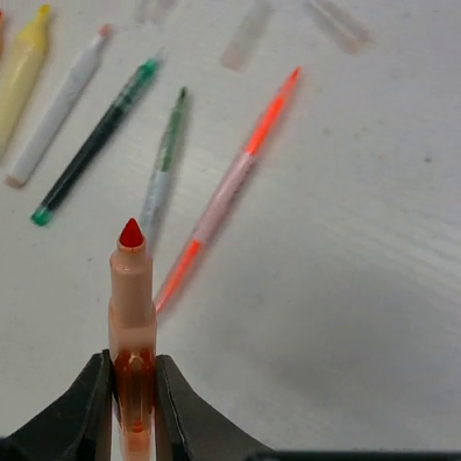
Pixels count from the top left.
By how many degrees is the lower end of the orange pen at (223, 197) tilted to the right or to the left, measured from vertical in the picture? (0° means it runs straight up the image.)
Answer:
To the left by 30 degrees
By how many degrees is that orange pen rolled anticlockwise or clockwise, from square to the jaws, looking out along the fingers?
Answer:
Clockwise by 33 degrees
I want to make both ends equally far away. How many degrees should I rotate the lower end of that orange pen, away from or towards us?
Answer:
0 degrees
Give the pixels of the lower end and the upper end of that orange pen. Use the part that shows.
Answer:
(157, 311) and (299, 67)
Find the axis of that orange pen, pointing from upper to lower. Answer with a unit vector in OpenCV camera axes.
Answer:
(-0.50, 0.86, 0.06)
